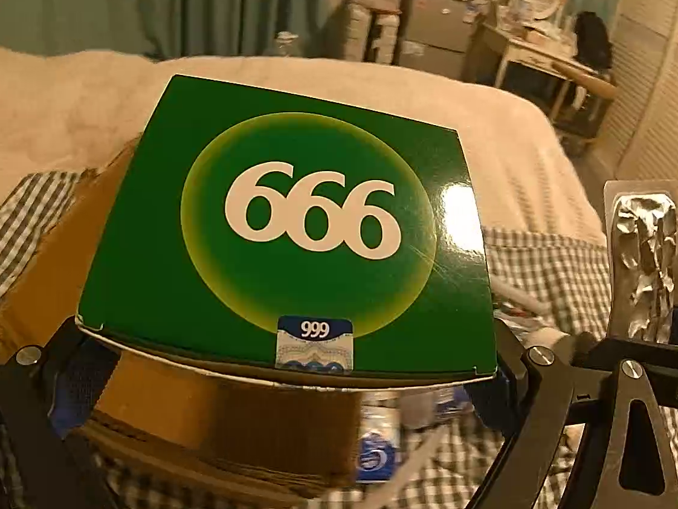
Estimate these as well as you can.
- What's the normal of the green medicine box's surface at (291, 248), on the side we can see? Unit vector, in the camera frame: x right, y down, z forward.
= x=0.28, y=-0.37, z=-0.89
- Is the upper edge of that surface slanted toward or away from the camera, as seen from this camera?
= Away from the camera.
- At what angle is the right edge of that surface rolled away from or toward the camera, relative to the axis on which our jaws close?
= 8 degrees away from the camera.
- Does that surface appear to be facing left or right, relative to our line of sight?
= Right.
